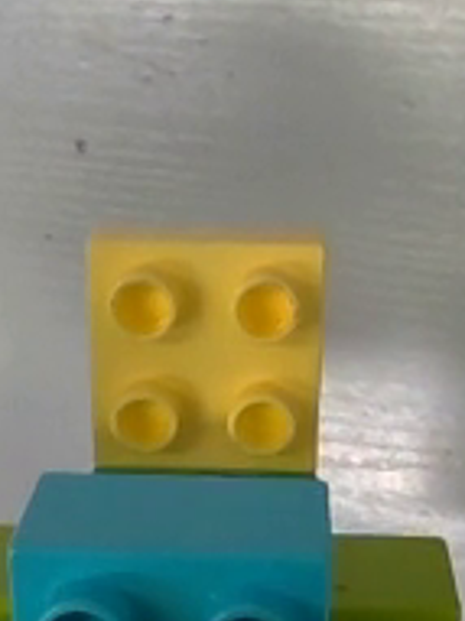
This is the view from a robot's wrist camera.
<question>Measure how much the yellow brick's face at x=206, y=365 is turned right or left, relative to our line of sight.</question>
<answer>0°</answer>
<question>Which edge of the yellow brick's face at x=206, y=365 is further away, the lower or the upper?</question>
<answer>the lower edge</answer>
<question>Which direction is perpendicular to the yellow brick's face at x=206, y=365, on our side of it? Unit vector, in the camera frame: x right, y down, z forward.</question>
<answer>x=0.01, y=0.23, z=-0.97</answer>
